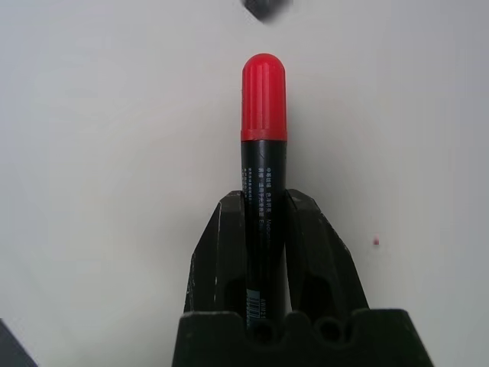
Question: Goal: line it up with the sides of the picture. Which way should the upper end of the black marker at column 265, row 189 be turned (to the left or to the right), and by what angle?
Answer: 0 degrees

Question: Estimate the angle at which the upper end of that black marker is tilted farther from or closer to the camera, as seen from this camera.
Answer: 4 degrees closer to the camera

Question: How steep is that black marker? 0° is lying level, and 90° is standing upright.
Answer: 4 degrees

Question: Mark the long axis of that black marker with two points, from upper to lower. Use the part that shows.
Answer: column 263, row 54 and column 266, row 327

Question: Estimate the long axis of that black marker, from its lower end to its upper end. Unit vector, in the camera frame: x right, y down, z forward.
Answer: [-0.01, -1.00, -0.04]

